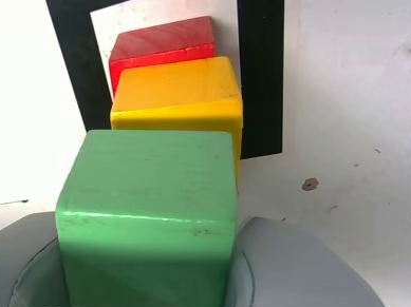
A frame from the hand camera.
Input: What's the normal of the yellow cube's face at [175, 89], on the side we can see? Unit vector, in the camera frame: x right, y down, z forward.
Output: x=-0.02, y=-0.86, z=-0.52
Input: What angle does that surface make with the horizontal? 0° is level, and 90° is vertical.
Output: 88°
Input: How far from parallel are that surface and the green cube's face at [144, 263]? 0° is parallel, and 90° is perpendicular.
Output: 81°
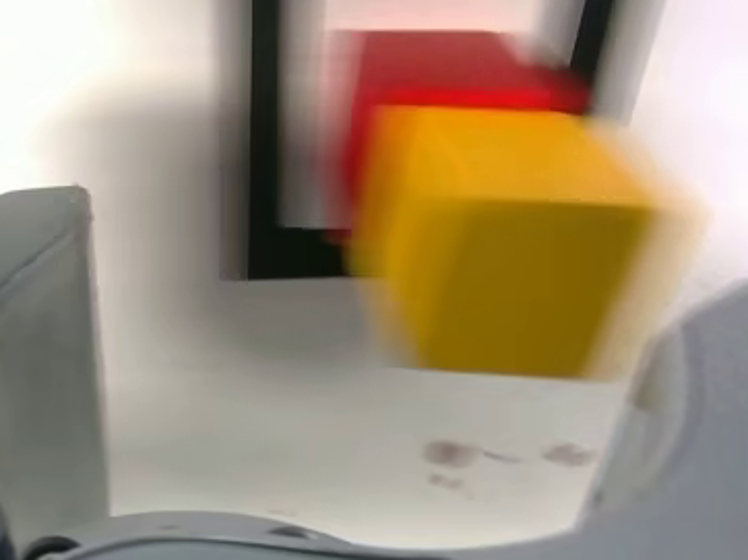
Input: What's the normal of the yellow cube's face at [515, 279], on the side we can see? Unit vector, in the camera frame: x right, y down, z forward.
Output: x=0.13, y=0.49, z=-0.86
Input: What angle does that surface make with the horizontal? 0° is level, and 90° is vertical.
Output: 7°
